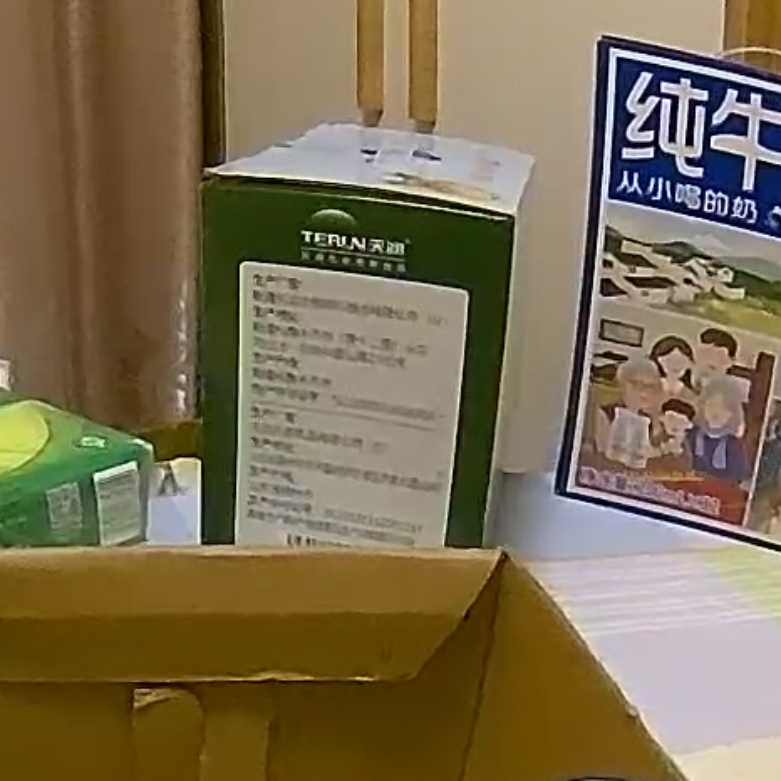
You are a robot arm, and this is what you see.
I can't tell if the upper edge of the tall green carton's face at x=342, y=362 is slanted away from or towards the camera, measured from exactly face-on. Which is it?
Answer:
towards the camera
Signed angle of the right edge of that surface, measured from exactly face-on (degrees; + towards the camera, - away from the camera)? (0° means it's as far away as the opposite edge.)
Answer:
11
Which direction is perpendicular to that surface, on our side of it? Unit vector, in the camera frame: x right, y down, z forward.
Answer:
x=-0.14, y=0.28, z=-0.95
